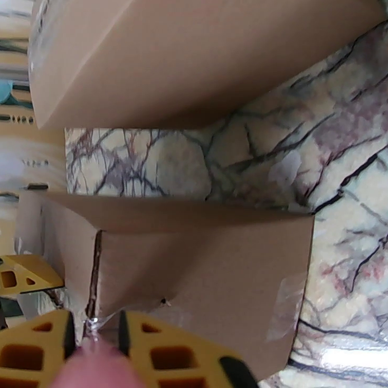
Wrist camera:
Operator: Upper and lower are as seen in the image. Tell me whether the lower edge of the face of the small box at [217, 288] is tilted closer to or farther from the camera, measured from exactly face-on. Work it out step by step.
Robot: Normal (right, down, forward): x=0.58, y=0.12, z=-0.81
Result: farther
